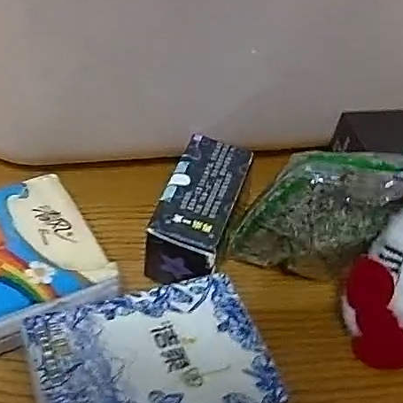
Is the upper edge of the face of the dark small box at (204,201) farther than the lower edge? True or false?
True.

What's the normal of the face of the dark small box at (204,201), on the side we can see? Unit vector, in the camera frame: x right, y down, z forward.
[0.15, -0.68, -0.72]

